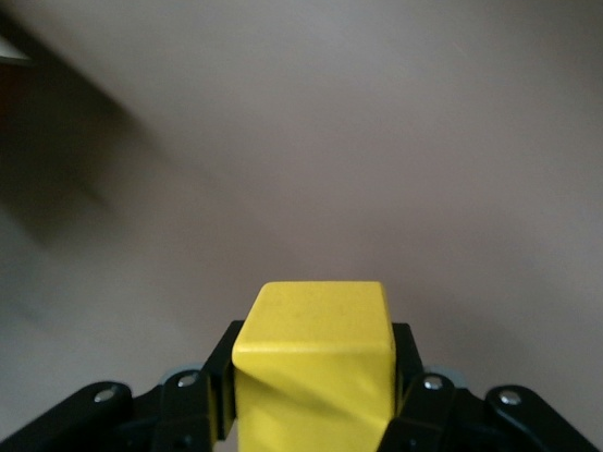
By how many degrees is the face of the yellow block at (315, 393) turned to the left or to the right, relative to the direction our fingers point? 0°
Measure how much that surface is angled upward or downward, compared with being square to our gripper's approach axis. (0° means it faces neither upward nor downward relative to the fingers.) downward by 4°
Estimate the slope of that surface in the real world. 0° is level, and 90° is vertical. 11°
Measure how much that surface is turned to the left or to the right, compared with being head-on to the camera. to the left by 4°
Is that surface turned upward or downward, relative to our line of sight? downward
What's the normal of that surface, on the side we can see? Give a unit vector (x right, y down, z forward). x=-0.10, y=0.26, z=-0.96
